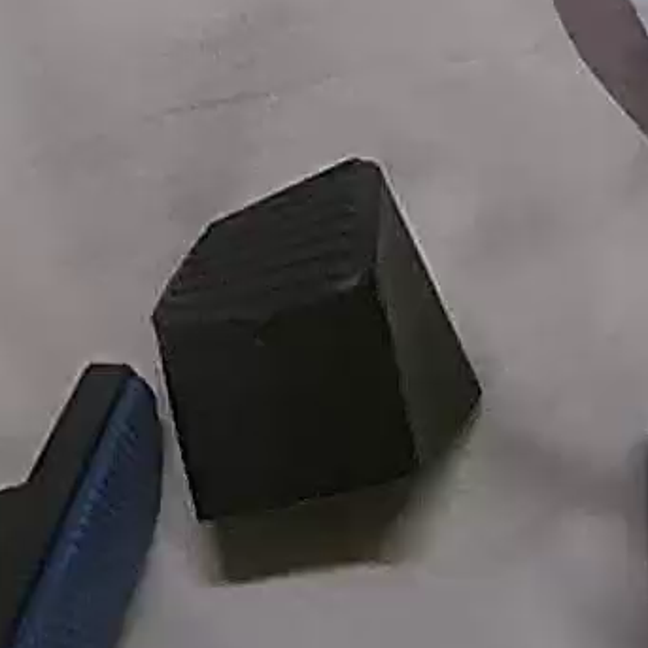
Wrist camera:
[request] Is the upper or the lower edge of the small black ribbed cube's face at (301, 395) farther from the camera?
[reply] The lower edge.
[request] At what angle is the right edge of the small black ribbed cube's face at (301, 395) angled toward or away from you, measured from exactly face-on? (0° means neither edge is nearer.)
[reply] Toward me by 9°.
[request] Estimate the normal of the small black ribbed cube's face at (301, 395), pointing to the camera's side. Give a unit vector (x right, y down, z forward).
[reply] x=-0.13, y=0.24, z=-0.96
